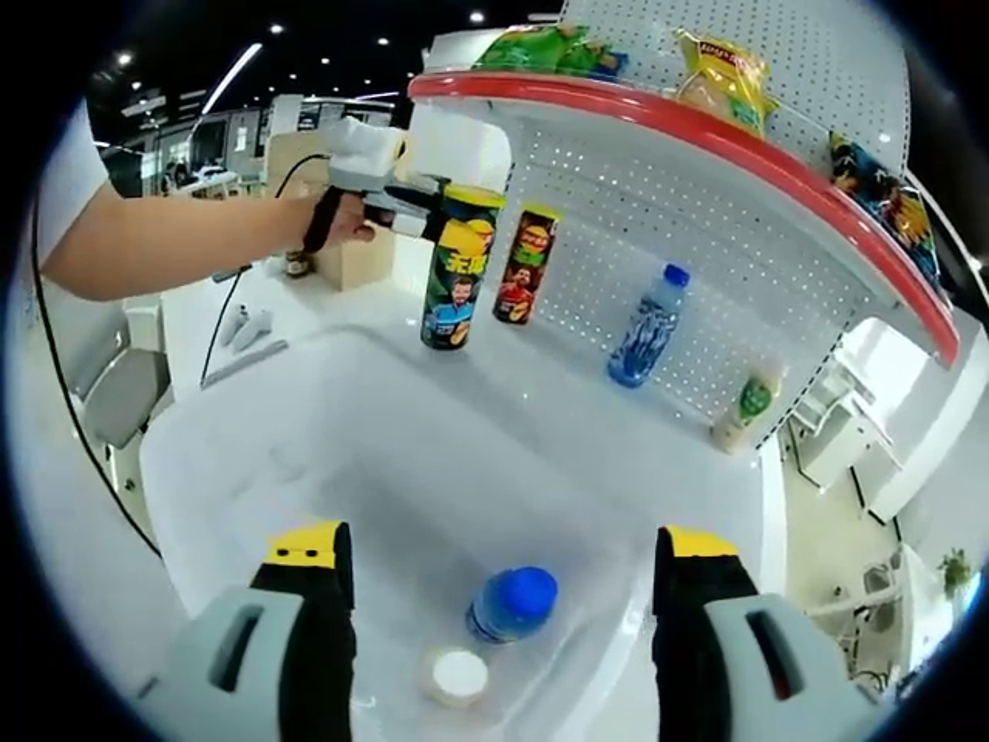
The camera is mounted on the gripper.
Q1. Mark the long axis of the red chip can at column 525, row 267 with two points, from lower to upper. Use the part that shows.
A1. column 510, row 323 and column 541, row 211

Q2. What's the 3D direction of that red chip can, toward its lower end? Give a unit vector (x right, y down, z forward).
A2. [-0.20, 0.78, 0.59]

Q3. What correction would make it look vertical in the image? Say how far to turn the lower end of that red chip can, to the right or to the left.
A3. Turn it 15° right.

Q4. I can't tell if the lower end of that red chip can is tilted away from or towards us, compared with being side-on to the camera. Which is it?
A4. Away.

